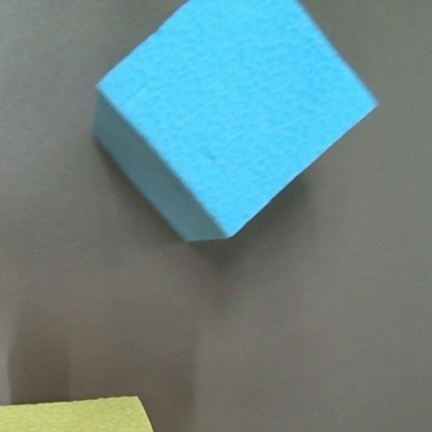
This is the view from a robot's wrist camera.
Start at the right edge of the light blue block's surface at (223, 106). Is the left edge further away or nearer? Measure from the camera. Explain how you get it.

Normal (right, down, forward): (0.24, -0.03, -0.97)
Result: Nearer.

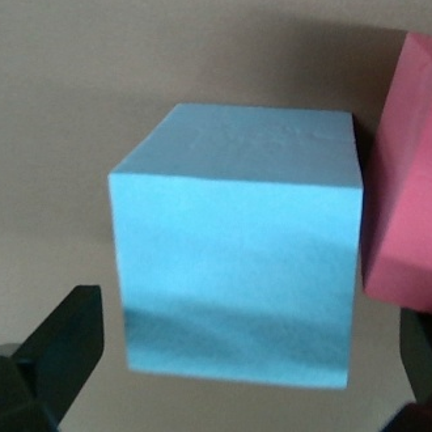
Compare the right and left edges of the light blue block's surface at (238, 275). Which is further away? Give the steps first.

Normal (right, down, forward): (-0.17, 0.46, -0.87)
Result: Left.

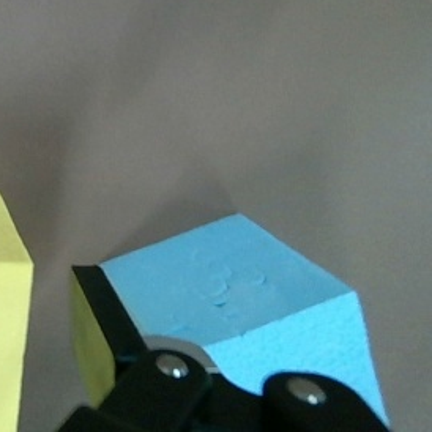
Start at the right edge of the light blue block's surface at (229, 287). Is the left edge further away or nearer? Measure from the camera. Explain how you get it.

Normal (right, down, forward): (-0.18, -0.83, -0.53)
Result: Further away.

